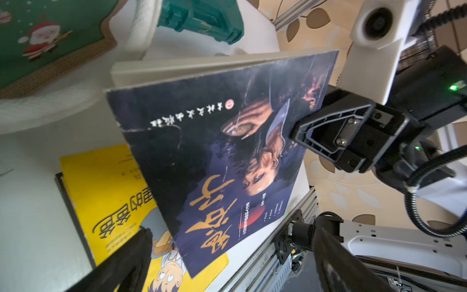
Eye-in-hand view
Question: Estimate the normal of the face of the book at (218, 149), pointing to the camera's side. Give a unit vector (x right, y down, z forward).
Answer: x=0.52, y=0.52, z=-0.67

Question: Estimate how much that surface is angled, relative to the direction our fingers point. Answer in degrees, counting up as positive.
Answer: -11

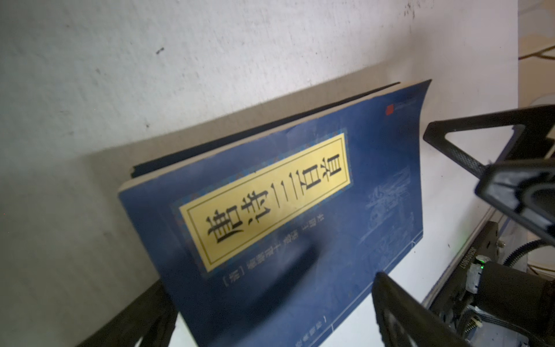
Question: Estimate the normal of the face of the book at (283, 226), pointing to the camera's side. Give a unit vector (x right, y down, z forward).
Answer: x=0.49, y=0.14, z=-0.86

